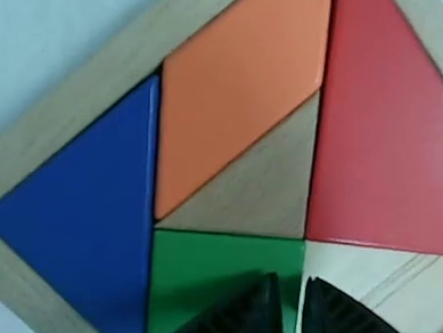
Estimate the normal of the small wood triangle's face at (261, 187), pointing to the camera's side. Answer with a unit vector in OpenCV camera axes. [0.02, 0.04, -1.00]
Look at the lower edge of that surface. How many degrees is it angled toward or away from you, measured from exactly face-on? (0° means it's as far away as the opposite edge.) away by 4 deg
